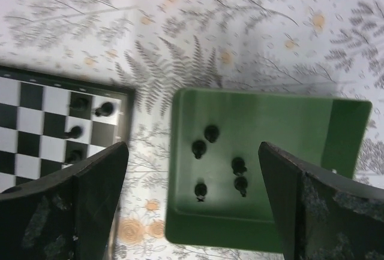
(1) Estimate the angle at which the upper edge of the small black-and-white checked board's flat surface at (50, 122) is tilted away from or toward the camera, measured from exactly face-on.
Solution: Toward the camera by 13 degrees.
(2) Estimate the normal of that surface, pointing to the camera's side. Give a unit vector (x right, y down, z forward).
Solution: [-0.05, 0.22, -0.97]
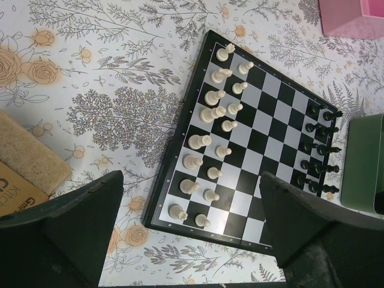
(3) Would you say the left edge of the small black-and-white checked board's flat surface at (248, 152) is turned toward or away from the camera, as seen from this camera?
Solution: Toward the camera.
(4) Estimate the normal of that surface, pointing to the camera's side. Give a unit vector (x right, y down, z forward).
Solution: [0.39, -0.06, -0.92]
